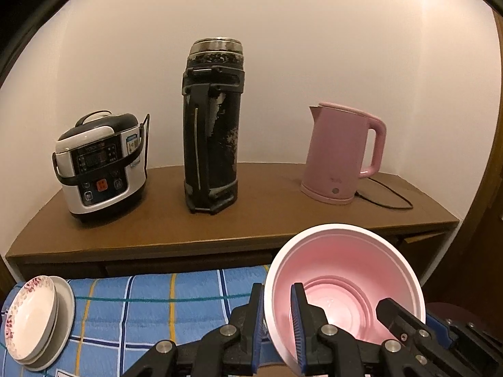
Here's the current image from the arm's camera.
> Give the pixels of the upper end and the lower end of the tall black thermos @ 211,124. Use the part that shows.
221,37 and 211,214
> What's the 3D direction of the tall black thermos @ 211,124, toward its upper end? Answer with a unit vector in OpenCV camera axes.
x=0.07, y=-0.92, z=-0.39
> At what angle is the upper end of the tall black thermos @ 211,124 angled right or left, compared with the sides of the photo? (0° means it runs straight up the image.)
right by 3°
